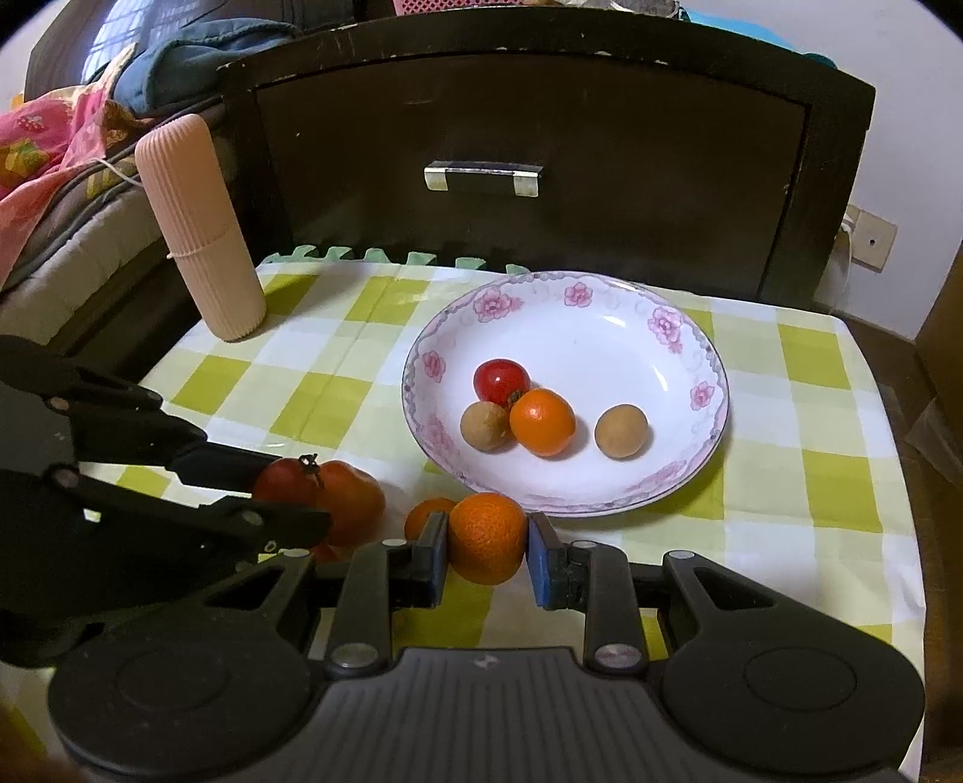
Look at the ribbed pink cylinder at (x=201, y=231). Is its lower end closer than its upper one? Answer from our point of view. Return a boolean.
False

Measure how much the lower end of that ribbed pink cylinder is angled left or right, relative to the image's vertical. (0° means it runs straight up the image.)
Right by 19°.

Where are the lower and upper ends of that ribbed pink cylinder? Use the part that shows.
(x=243, y=338) and (x=169, y=122)

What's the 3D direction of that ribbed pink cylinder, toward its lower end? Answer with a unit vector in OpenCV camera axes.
[0.00, 0.68, 0.74]

